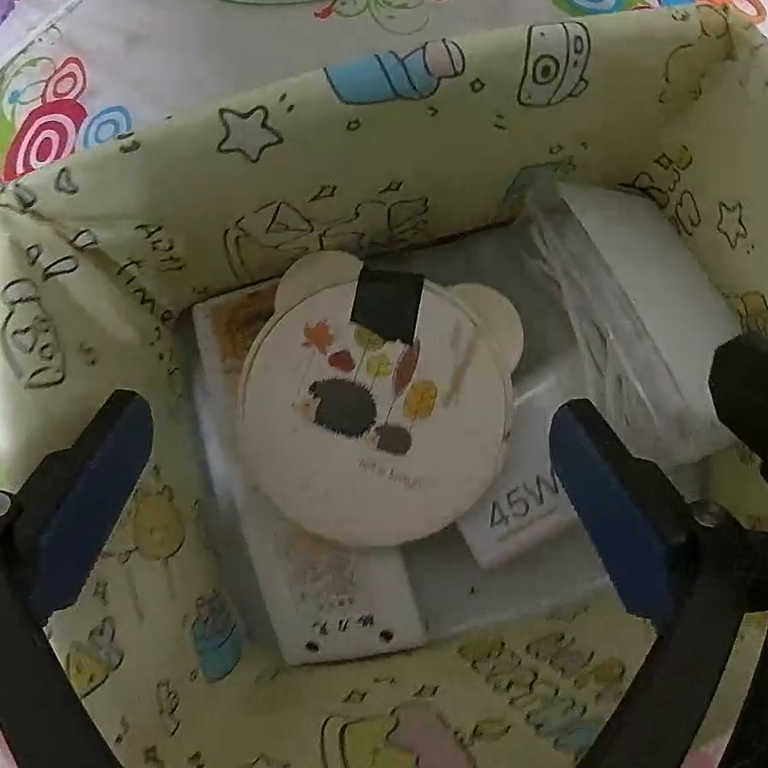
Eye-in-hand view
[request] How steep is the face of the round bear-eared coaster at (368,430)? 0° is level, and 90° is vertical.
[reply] 3°.
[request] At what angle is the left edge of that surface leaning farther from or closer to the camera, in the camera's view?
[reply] 6° farther.
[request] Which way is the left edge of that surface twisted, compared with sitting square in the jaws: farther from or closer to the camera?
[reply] Farther.
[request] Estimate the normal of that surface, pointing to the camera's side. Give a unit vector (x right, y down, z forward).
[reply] (-0.07, -0.03, -1.00)
